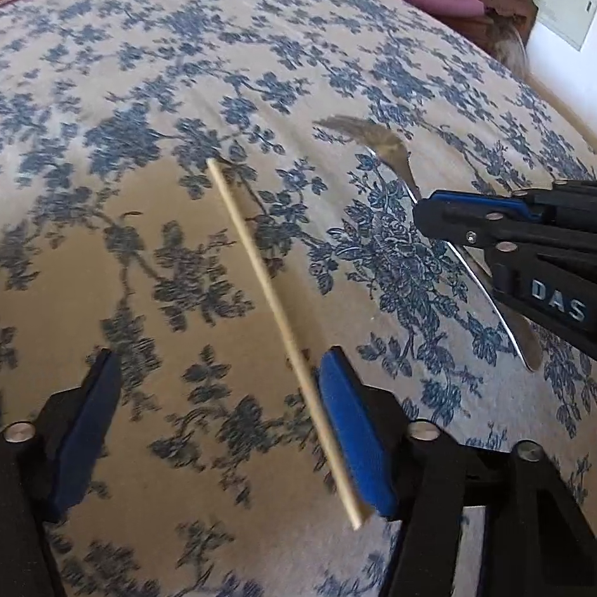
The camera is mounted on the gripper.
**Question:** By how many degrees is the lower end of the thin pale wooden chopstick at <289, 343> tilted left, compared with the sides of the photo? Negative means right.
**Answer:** -22

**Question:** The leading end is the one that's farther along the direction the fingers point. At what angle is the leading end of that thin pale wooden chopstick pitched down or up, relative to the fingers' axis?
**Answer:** Up by 41 degrees

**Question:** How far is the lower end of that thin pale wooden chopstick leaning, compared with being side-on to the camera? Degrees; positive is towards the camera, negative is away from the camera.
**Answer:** 22

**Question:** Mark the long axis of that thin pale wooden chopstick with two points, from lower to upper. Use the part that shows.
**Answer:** <361, 528> and <212, 157>

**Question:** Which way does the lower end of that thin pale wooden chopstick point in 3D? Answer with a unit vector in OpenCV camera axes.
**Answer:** (0.38, 0.84, -0.38)

